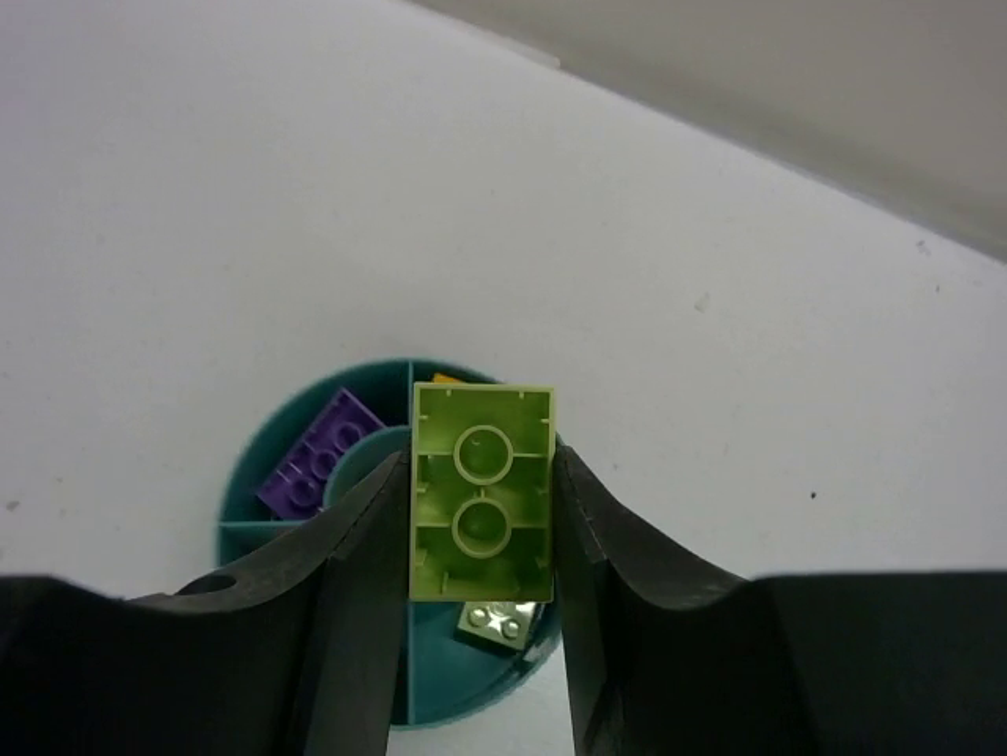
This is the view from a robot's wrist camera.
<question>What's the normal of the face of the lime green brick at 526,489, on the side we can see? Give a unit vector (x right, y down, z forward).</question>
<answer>x=0.04, y=-0.10, z=-0.99</answer>
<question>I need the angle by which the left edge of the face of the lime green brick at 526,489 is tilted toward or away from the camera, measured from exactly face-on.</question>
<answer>Toward the camera by 4°</answer>
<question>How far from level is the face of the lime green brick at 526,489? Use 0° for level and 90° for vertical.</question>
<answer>23°</answer>
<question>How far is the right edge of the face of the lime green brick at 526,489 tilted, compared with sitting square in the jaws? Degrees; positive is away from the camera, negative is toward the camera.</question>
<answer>3</answer>
